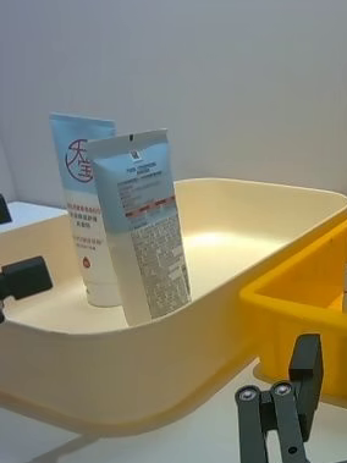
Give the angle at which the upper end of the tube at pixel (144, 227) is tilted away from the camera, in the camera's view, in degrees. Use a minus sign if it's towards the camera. -11
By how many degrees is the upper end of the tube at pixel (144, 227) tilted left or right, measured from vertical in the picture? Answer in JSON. {"direction": "left", "degrees": 11}
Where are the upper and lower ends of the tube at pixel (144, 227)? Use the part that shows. (125, 133) and (161, 318)
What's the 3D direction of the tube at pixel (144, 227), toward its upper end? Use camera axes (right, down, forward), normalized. [-0.15, -0.97, -0.19]
